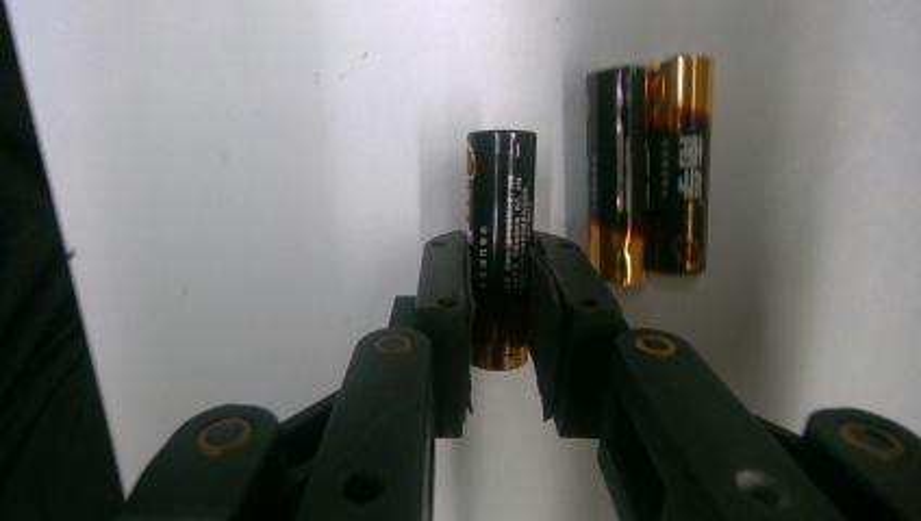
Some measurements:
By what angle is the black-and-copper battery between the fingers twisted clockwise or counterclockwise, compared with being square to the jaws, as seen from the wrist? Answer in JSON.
{"direction": "counterclockwise", "degrees": 2}
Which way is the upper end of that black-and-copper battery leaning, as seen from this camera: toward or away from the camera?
Toward
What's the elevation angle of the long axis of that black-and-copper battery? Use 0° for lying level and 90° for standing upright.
5 degrees
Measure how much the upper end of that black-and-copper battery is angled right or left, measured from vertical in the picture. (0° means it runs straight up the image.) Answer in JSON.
{"direction": "none", "degrees": 0}
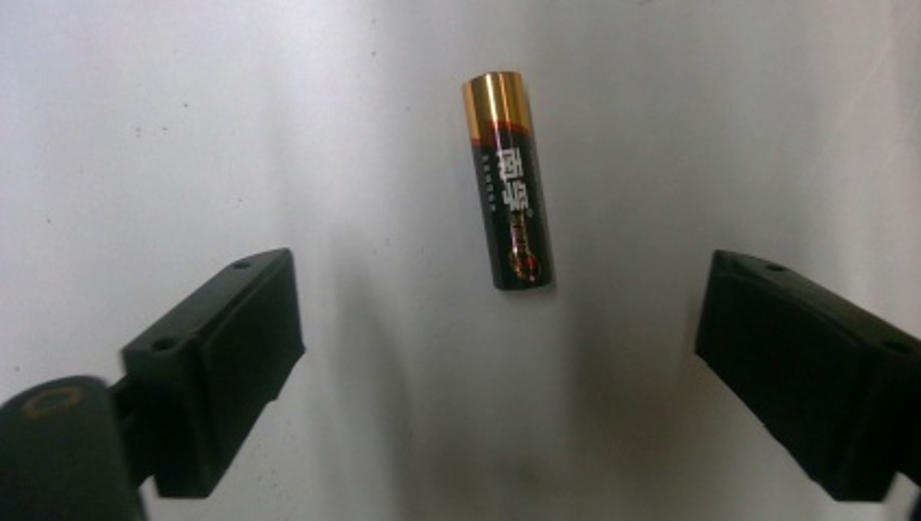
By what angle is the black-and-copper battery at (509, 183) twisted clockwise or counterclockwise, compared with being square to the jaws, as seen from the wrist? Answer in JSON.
{"direction": "counterclockwise", "degrees": 10}
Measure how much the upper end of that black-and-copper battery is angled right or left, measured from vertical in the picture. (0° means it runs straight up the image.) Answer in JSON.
{"direction": "left", "degrees": 9}
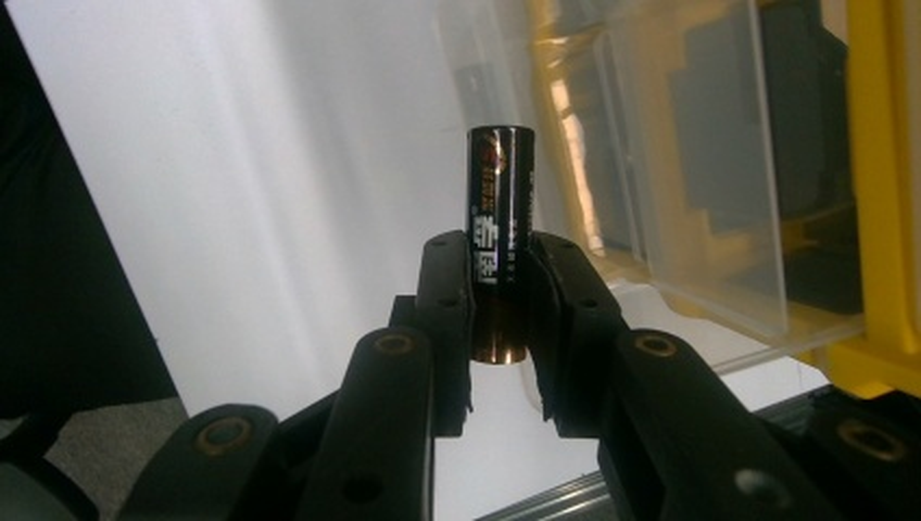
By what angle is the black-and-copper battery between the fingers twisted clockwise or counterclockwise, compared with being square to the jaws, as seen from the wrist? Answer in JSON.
{"direction": "clockwise", "degrees": 1}
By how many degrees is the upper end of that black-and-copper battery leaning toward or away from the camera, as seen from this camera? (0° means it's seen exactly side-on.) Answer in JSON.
{"direction": "toward", "degrees": 7}
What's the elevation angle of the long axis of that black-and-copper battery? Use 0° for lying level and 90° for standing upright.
2 degrees
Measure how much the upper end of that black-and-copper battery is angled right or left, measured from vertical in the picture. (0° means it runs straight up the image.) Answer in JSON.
{"direction": "right", "degrees": 2}
